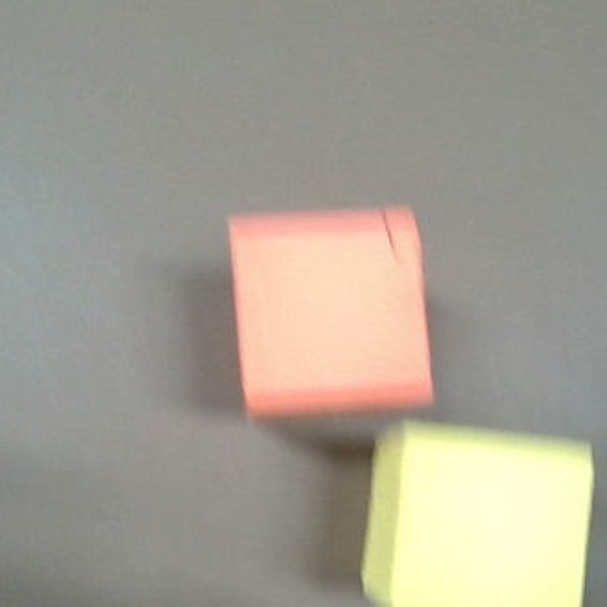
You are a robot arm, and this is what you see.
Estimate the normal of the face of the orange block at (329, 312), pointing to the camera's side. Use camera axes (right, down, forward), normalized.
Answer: x=0.06, y=-0.23, z=-0.97
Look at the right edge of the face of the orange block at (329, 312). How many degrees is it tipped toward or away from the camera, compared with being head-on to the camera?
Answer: 6 degrees away from the camera
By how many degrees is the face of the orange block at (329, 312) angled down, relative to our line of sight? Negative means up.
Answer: -13
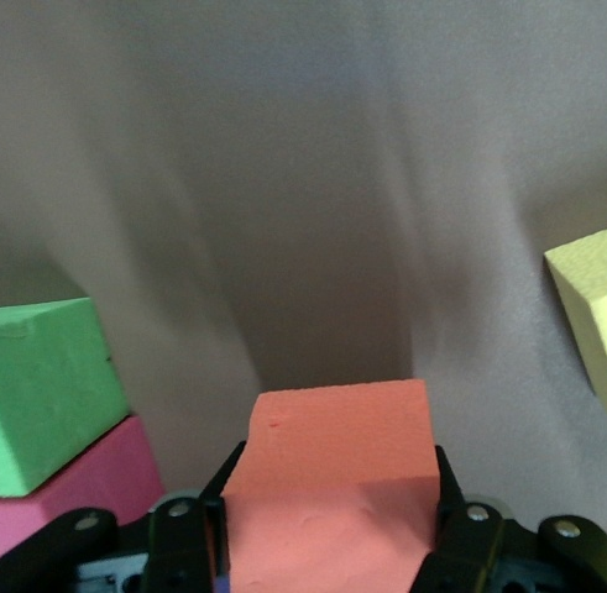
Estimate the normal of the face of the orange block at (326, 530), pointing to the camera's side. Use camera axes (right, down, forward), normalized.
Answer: x=-0.09, y=0.11, z=-0.99
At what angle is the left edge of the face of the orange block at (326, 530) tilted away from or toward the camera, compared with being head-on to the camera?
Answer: 2 degrees away from the camera
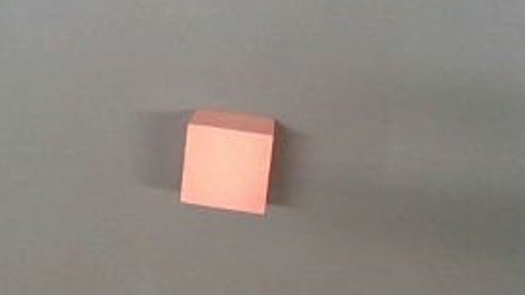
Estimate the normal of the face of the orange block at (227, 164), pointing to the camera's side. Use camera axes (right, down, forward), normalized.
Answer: x=-0.02, y=0.24, z=-0.97
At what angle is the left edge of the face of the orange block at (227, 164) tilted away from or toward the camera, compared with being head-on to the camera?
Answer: 4 degrees away from the camera
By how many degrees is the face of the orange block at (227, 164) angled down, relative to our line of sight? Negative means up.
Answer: 15
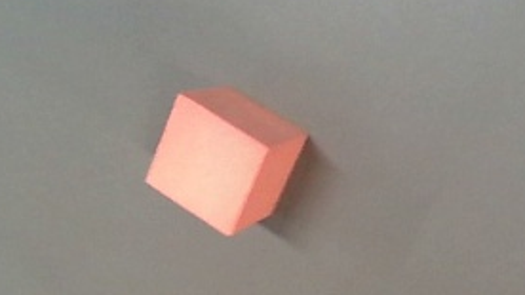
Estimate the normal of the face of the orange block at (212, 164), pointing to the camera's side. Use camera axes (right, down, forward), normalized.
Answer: x=-0.42, y=0.13, z=-0.90
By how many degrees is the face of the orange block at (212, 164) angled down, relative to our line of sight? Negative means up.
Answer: 10
